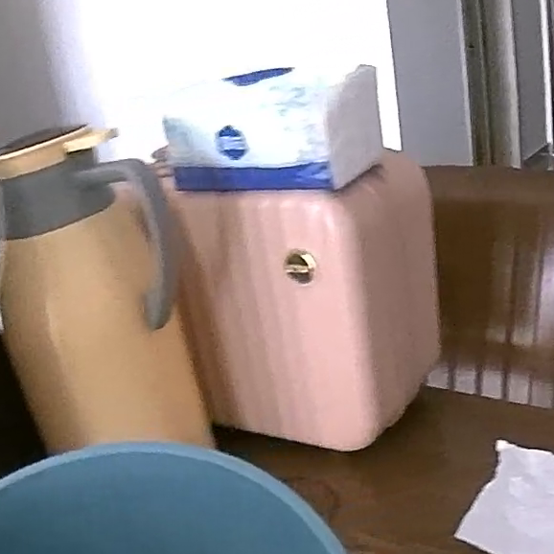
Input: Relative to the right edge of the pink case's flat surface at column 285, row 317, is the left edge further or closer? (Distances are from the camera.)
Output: further
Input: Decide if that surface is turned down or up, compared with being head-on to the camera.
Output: down
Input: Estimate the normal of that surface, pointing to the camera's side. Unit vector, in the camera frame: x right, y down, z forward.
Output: [-0.53, 0.38, -0.76]
